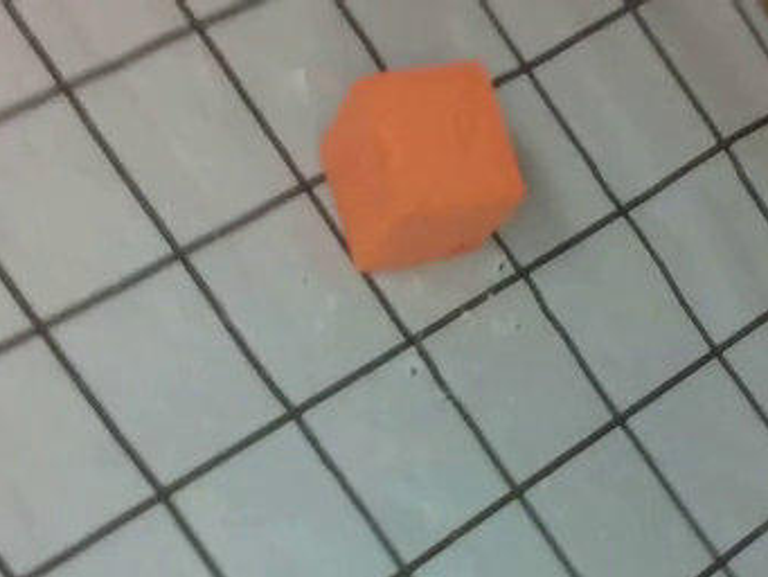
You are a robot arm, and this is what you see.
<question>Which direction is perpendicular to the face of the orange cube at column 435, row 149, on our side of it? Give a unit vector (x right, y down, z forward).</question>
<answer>x=0.31, y=-0.35, z=-0.88</answer>
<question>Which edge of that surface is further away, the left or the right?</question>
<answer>the right edge</answer>
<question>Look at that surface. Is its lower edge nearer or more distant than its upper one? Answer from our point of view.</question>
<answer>nearer</answer>
